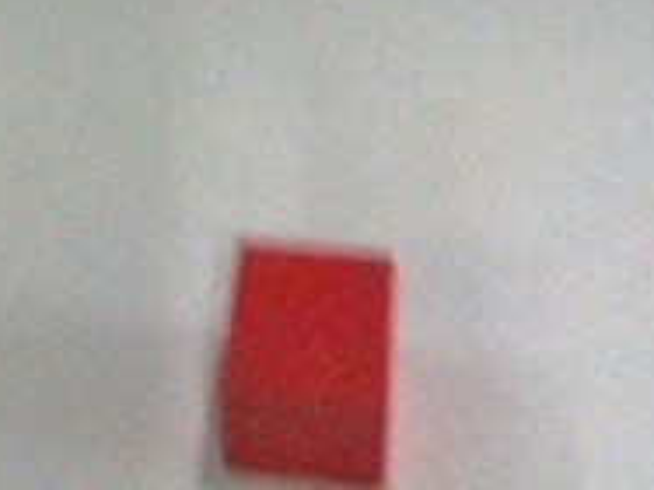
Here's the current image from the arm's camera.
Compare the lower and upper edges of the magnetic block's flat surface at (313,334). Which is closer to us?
the lower edge

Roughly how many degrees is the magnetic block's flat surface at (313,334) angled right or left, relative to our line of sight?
2 degrees left

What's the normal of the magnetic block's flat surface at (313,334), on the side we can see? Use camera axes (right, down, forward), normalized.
[-0.03, -0.59, -0.81]

